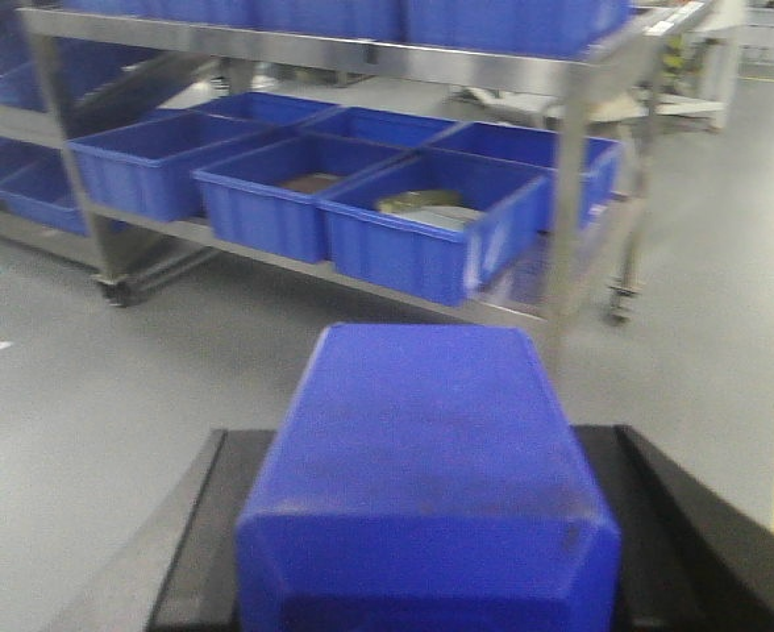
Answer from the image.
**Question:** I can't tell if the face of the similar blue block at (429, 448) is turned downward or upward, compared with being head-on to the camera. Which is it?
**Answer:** Up.

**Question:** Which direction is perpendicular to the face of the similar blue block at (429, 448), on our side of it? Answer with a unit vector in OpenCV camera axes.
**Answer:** [-0.02, -0.93, -0.36]

